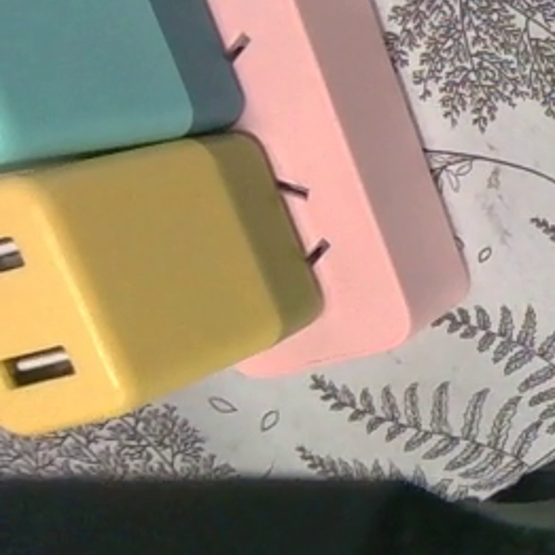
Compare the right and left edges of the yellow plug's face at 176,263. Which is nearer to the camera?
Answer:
Left.
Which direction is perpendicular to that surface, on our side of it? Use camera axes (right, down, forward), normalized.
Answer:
(0.71, -0.20, -0.68)
